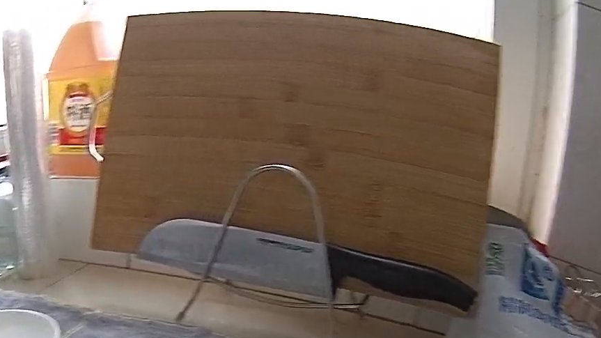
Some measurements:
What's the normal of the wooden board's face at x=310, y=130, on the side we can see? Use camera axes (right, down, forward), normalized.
[-0.16, -0.20, -0.97]
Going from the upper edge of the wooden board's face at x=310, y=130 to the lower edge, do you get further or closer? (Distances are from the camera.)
Closer.
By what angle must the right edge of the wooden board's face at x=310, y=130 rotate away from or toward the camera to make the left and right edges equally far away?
Turn it away from the camera by 9°.
